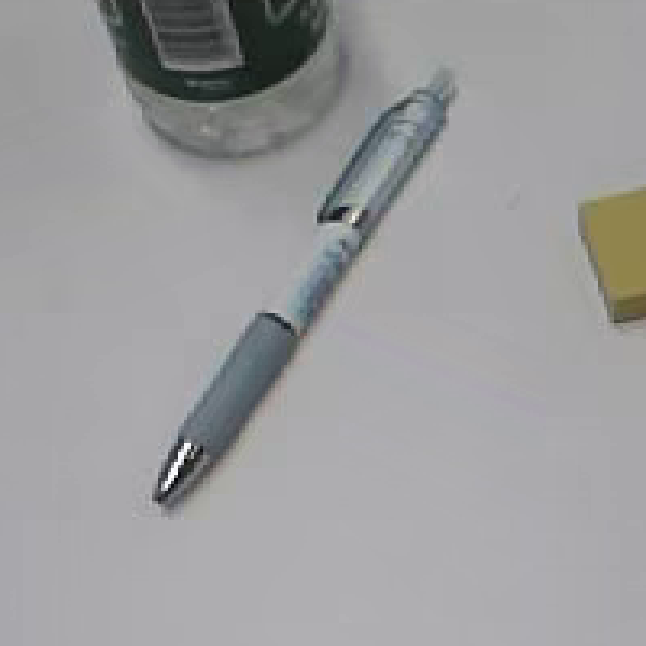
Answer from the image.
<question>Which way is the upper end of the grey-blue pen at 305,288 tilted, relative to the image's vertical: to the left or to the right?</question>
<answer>right</answer>
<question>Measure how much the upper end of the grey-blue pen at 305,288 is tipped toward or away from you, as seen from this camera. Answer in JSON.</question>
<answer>{"direction": "away", "degrees": 30}</answer>
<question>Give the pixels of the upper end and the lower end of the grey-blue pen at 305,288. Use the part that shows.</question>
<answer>447,70 and 162,507</answer>
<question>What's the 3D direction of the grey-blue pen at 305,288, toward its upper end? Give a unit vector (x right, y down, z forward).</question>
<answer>(0.47, -0.74, 0.47)</answer>
